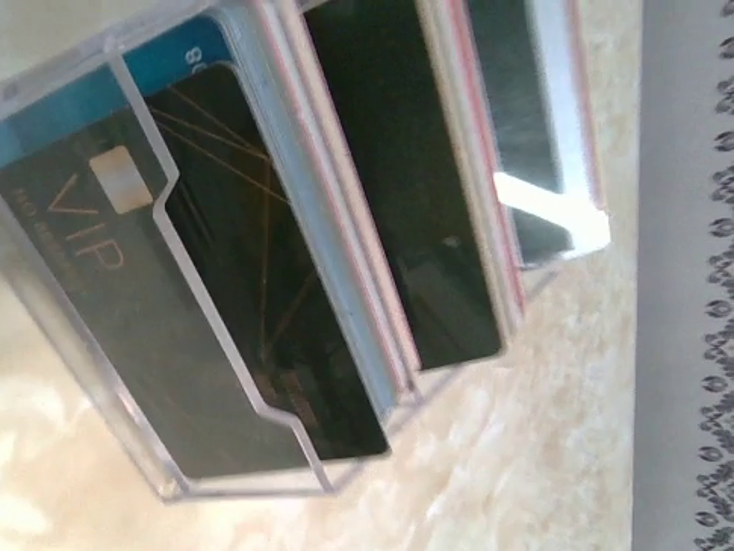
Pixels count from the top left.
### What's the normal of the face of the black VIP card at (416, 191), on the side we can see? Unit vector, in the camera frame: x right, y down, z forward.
[0.15, 0.43, -0.89]

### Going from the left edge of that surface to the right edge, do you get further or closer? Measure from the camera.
further

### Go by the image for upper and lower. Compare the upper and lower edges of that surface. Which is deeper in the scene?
lower

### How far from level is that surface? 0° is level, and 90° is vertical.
50 degrees

